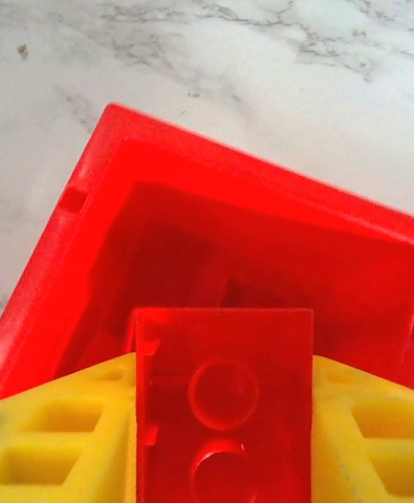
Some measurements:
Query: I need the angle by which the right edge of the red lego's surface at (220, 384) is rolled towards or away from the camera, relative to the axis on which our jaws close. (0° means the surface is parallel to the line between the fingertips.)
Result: 0°
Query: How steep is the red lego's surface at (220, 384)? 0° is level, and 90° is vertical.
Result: 14°
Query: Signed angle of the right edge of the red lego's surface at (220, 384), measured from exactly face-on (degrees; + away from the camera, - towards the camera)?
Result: -1
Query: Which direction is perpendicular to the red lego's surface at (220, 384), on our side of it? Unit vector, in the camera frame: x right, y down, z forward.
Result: (-0.05, 0.00, -1.00)
